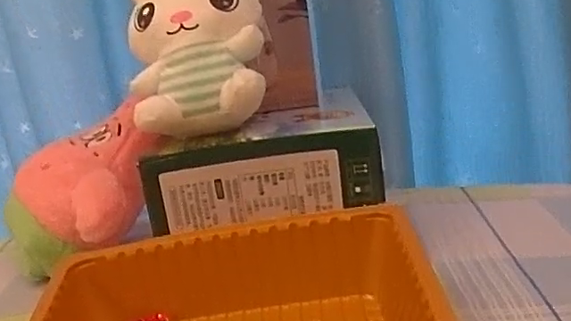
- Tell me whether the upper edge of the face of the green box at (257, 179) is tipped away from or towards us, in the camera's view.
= towards
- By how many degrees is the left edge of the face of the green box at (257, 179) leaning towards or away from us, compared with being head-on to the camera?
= away by 4 degrees
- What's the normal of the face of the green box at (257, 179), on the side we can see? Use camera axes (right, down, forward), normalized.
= x=-0.03, y=0.18, z=-0.98
